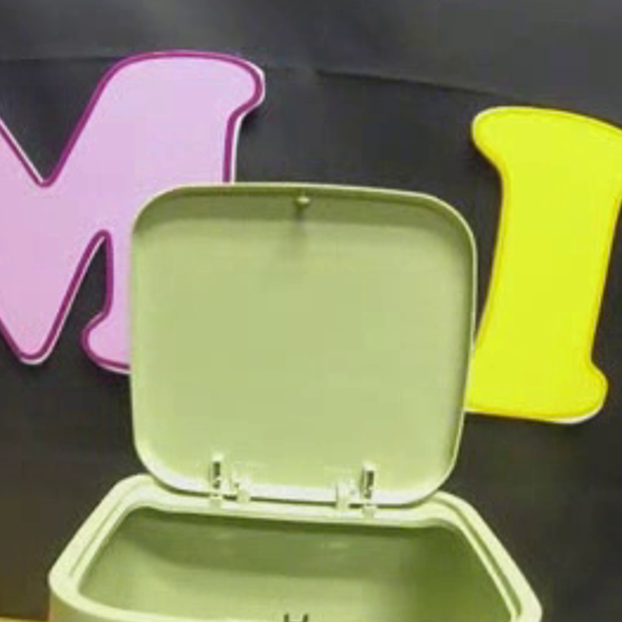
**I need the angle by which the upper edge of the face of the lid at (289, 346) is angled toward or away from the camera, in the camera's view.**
Toward the camera by 9°

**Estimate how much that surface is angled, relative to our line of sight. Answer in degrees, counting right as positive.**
-3

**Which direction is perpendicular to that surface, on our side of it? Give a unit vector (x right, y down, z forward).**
x=-0.02, y=0.11, z=-0.99

